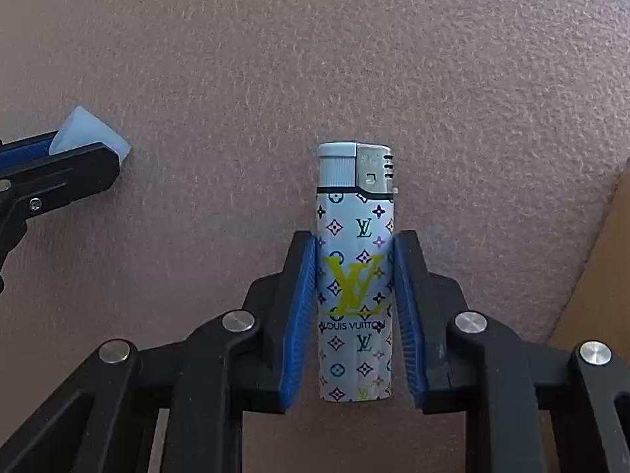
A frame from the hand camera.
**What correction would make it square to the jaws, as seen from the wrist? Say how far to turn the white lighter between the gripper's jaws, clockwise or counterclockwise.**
0°

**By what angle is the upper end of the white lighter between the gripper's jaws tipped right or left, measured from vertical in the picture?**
0°

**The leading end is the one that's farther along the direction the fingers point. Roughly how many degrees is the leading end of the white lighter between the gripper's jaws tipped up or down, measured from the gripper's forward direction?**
up by 67°

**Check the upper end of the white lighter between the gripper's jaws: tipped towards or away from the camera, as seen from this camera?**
towards

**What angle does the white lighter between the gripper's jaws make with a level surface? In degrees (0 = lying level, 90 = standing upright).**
5°

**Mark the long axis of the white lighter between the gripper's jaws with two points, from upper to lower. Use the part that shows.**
<354, 142> and <352, 402>

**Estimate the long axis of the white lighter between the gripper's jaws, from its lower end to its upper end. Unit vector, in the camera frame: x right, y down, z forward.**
x=0.01, y=-0.99, z=-0.10

